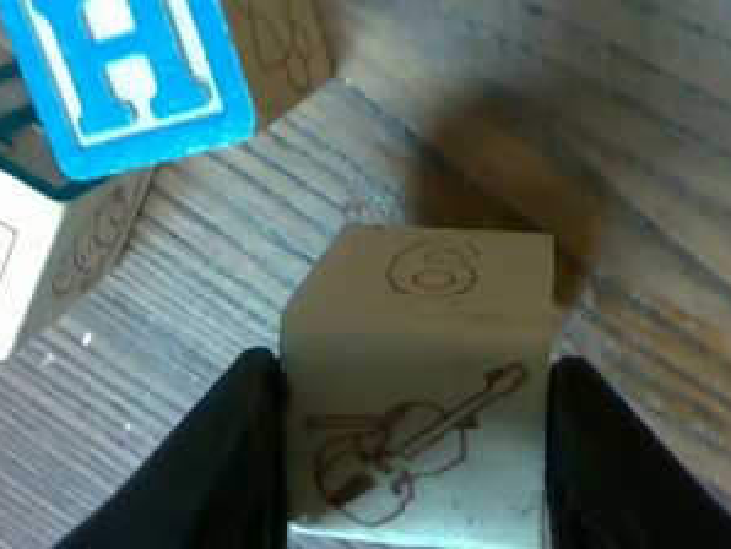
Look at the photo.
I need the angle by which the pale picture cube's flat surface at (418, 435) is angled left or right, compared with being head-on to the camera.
5 deg left

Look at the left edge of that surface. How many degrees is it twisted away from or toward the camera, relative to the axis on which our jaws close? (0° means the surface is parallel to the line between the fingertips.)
3 deg away from the camera

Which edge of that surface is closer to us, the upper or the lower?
the upper edge

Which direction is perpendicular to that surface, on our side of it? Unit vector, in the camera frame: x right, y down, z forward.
(-0.14, 0.35, -0.93)

